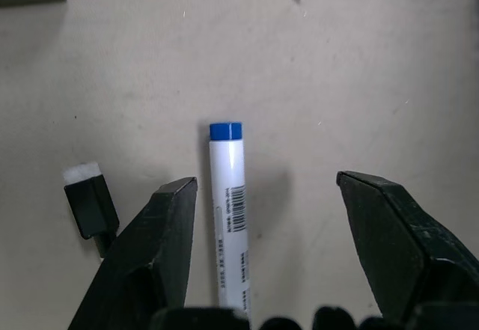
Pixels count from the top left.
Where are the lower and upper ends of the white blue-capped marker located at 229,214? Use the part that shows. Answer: 236,317 and 223,122
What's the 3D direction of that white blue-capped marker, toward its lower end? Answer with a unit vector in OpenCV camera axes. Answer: x=0.06, y=0.99, z=0.13
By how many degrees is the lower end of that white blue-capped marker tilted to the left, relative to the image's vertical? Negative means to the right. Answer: -4
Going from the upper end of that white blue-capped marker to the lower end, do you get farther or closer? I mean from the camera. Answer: Farther.
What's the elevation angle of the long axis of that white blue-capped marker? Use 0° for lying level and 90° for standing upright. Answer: 1 degree.
